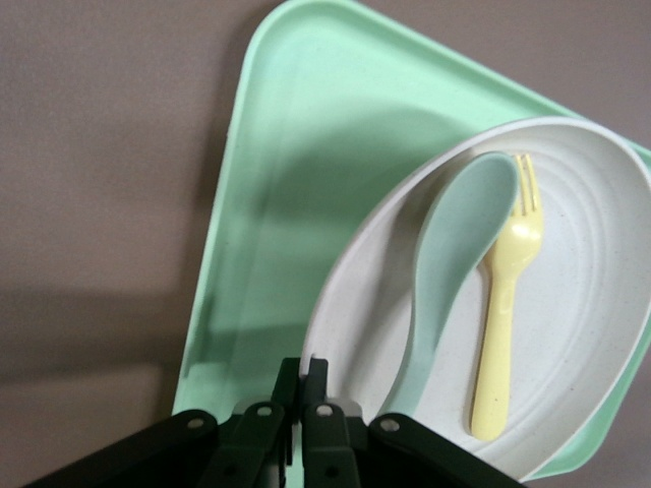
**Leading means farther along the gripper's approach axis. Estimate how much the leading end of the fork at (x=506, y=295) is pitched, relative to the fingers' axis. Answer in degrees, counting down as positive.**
75

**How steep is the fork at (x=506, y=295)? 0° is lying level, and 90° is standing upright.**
2°.

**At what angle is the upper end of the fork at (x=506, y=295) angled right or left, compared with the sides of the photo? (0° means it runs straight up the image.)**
Right by 10°.

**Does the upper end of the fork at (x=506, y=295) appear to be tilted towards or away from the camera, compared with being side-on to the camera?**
Towards.

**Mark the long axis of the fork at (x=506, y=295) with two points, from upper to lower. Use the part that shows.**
(x=531, y=155) and (x=480, y=439)

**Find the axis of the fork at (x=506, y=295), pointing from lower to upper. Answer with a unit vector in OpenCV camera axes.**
(0.01, -0.95, -0.32)

